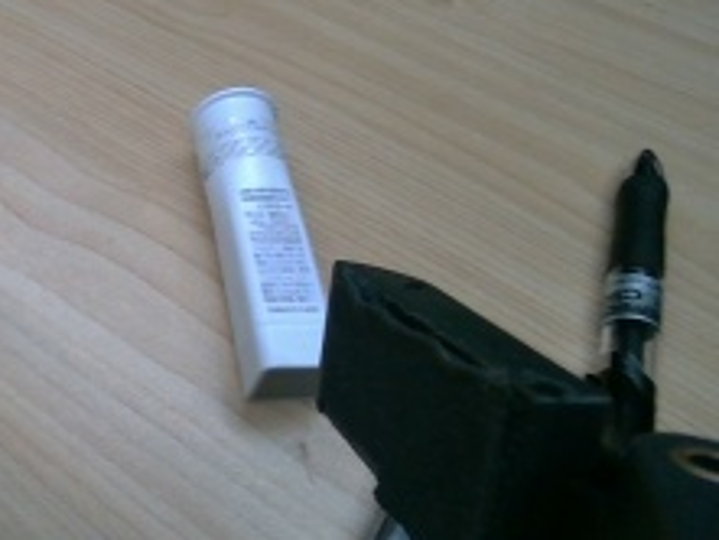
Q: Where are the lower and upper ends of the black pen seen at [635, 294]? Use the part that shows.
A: [622, 437] and [648, 151]
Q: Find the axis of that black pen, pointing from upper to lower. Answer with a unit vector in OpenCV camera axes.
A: (-0.23, 0.75, -0.62)
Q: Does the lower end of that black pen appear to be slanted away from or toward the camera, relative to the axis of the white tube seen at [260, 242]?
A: toward the camera
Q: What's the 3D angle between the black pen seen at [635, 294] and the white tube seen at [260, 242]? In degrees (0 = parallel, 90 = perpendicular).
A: 28°
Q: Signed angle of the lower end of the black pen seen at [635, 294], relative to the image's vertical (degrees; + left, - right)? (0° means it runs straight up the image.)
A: 5
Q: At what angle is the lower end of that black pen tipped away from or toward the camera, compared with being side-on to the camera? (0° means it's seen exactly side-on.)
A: 41° toward the camera
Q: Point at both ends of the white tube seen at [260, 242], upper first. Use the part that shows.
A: [228, 89] and [292, 397]
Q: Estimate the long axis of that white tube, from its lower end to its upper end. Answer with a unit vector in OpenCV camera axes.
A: (-0.22, -0.84, 0.49)
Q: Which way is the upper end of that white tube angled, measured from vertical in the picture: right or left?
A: left
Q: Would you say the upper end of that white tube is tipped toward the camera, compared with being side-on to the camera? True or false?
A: false
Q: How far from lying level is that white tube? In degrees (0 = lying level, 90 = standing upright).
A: 3°
